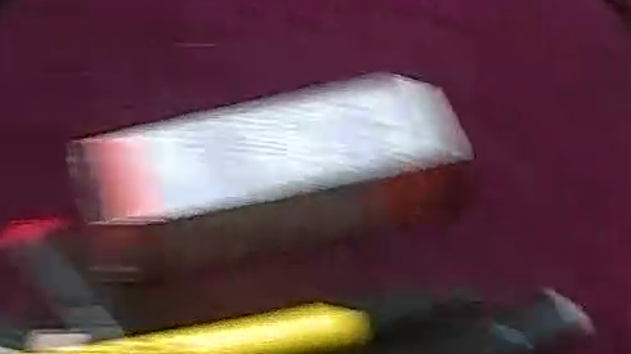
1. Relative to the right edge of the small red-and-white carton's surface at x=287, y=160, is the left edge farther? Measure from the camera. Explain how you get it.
Normal (right, down, forward): (0.17, -0.57, -0.80)
Result: no
